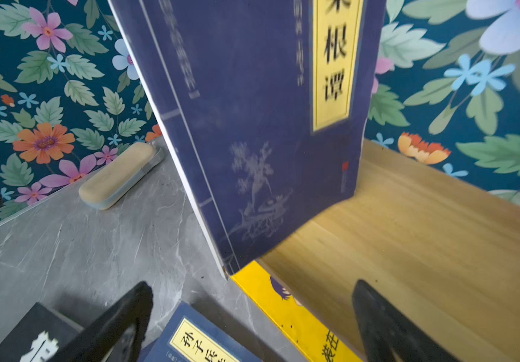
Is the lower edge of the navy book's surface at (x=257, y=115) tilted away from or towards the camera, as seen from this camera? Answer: away
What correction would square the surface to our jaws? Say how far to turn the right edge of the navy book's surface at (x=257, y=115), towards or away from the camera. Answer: turn it 27 deg towards the camera
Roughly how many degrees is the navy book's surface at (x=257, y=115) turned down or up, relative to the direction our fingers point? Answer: 2 deg down
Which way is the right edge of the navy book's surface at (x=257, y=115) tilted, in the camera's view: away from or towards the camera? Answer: away
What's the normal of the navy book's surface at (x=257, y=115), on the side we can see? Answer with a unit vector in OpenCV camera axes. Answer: (0.50, 0.45, -0.74)
